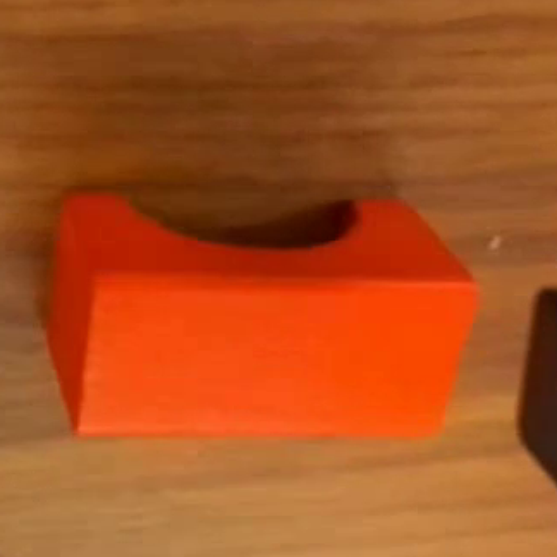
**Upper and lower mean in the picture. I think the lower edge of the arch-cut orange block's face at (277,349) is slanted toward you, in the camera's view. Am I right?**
No.

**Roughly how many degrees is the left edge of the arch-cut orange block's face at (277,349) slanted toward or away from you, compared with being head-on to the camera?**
16 degrees toward.

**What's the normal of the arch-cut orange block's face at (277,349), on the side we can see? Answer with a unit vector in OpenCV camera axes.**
(0.24, 0.45, -0.86)

